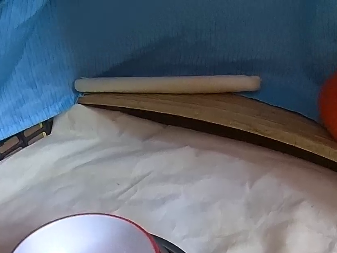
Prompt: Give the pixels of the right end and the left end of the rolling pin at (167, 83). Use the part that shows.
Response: (260, 89) and (75, 90)

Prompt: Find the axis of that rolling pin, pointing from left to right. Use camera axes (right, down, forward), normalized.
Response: (0.94, 0.04, -0.35)

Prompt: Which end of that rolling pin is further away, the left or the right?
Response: Left.

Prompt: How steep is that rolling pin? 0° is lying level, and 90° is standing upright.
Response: 0 deg.

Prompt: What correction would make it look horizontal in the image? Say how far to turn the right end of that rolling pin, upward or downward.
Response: 0 deg.

